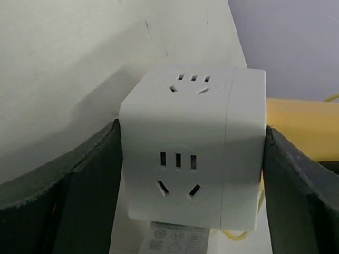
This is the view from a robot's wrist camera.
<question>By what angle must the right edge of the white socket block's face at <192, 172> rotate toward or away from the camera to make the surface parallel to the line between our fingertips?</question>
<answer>turn it 5 deg away from the camera</answer>
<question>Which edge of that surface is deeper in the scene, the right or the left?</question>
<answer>the left edge</answer>
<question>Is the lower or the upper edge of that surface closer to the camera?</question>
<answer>the upper edge</answer>
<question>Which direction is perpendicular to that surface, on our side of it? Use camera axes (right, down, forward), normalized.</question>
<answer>[-0.19, 0.53, -0.83]</answer>
